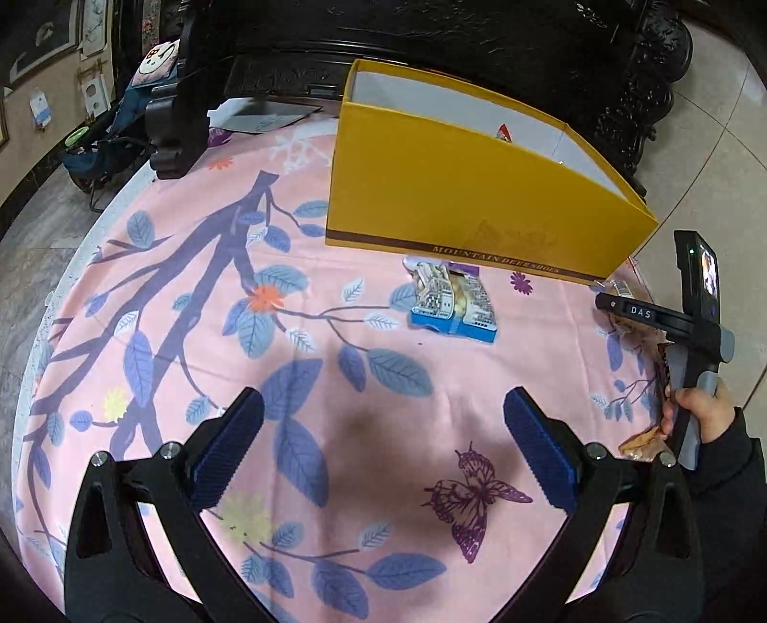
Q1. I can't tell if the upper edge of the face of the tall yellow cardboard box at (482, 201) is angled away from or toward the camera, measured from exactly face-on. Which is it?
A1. Toward

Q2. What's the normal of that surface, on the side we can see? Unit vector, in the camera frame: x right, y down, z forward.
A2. x=0.02, y=0.85, z=-0.53

